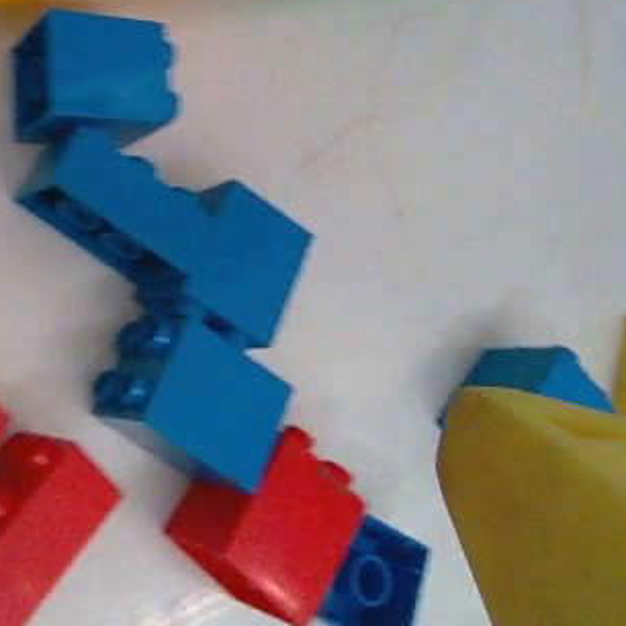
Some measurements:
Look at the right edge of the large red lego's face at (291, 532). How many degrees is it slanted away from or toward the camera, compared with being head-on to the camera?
37° away from the camera.
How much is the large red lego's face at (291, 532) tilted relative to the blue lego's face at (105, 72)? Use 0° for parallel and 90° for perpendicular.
1°.
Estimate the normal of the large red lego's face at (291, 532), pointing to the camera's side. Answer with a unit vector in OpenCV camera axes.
x=0.62, y=-0.08, z=-0.78
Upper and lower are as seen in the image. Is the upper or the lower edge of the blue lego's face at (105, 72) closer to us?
The lower edge.
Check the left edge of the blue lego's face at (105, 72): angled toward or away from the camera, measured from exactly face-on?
Toward the camera.
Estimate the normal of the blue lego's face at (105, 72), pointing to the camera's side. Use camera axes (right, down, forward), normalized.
x=0.63, y=-0.08, z=-0.77
